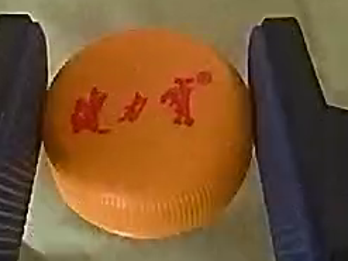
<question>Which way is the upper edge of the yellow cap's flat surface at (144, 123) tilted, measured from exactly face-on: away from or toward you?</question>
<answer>away</answer>
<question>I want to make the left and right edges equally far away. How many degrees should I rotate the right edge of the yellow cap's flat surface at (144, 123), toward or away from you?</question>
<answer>turn it 2° away from me</answer>
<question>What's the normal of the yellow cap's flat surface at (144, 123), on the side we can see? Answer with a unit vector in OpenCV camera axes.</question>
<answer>x=-0.01, y=-0.32, z=-0.95</answer>
